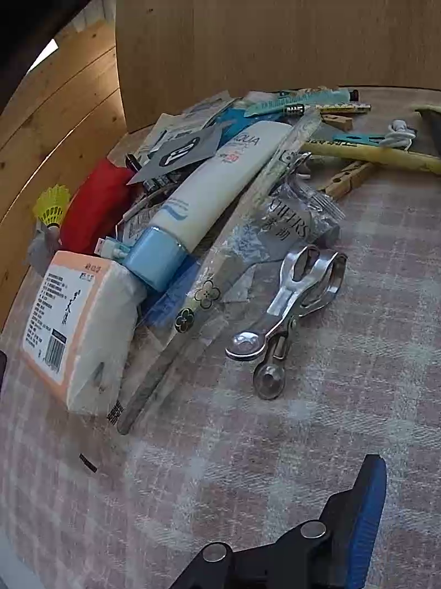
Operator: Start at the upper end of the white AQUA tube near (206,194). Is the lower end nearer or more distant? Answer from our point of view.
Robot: Nearer.
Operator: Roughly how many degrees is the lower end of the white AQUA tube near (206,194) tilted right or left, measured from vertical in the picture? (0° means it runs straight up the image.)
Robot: Left by 40°.
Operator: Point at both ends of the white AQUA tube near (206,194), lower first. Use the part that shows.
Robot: (145,283) and (282,117)
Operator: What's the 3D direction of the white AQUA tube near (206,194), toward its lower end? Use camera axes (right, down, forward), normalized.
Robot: [-0.51, 0.84, -0.19]
